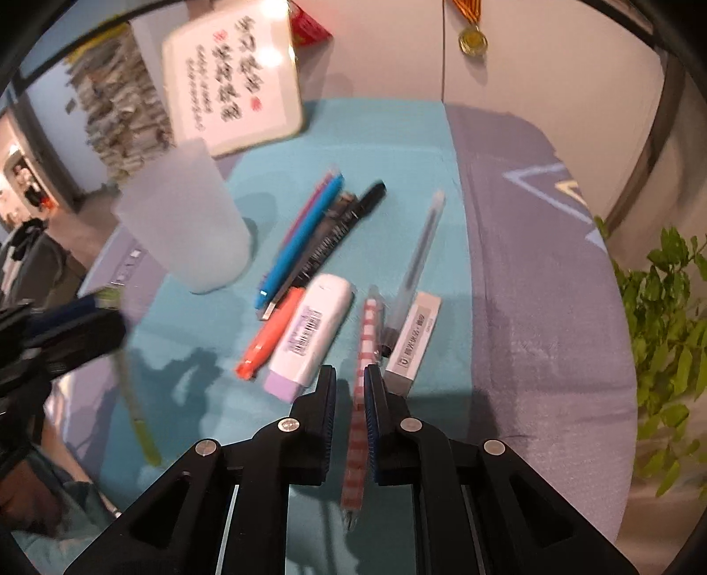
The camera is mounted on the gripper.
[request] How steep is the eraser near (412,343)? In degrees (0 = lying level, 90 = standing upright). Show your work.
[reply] Ends: upper (429,293); lower (393,393)
Axis, lower to upper (right, down, forward): (0.40, -0.77, 0.50)
Up: (-0.10, -0.54, -0.84)
Result: 3°
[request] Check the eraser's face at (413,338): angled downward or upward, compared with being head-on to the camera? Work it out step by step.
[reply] Normal (right, down, forward): (-0.16, -0.61, -0.78)
Result: up
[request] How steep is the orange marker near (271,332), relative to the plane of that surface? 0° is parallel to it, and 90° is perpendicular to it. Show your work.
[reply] Ends: lower (241,379); upper (302,286)
Axis, upper to lower (right, down, forward): (-0.48, 0.79, -0.38)
Other normal: (-0.16, -0.61, -0.78)
Result: 6°
